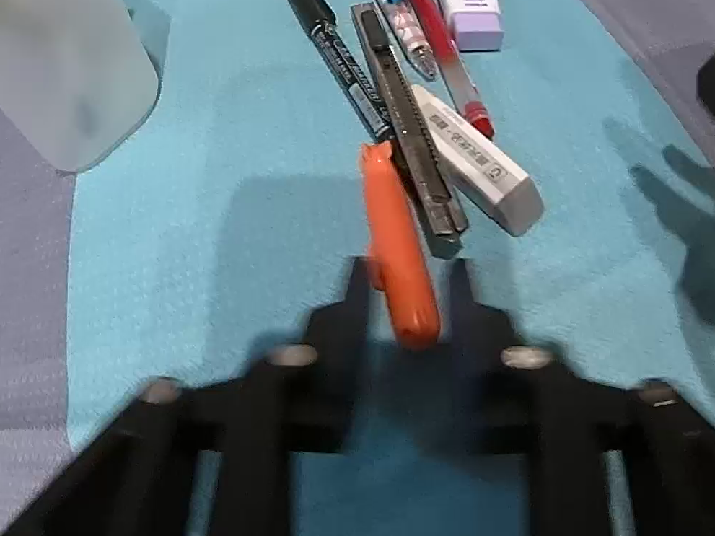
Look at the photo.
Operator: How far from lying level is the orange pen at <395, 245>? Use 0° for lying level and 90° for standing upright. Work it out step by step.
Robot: Ends: upper <372, 142>; lower <420, 347>
Axis, lower to upper (right, down, forward): x=-0.17, y=-0.91, z=0.37
Up: x=-0.09, y=-0.34, z=-0.94
Result: 1 degree.
